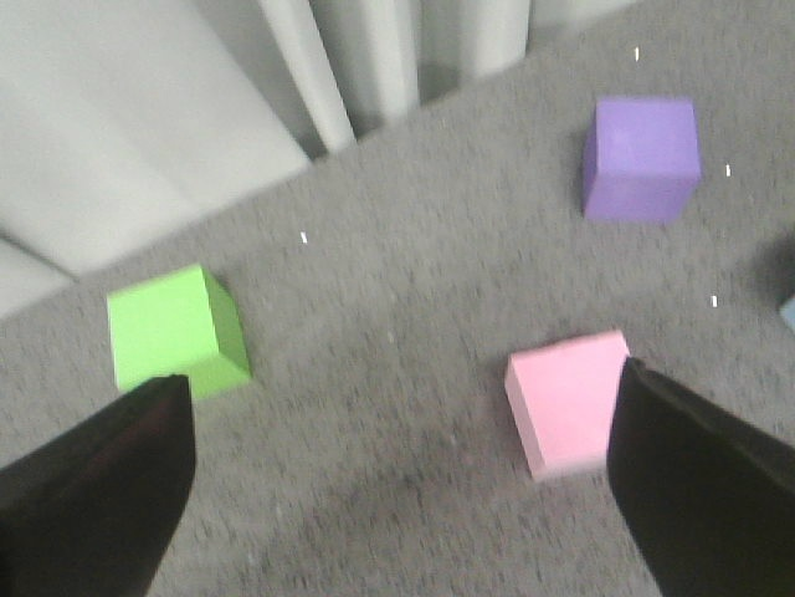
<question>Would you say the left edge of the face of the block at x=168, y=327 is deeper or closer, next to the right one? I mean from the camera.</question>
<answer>deeper</answer>
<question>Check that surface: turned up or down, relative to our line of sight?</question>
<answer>up</answer>
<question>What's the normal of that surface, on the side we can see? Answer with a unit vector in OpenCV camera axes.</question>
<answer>[-0.08, -0.39, -0.92]</answer>
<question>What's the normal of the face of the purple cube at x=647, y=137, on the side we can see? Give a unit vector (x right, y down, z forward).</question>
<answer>[-0.10, -0.38, -0.92]</answer>
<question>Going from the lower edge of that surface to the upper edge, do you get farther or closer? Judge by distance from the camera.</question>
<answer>farther</answer>
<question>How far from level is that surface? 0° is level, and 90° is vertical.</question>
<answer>1 degree</answer>
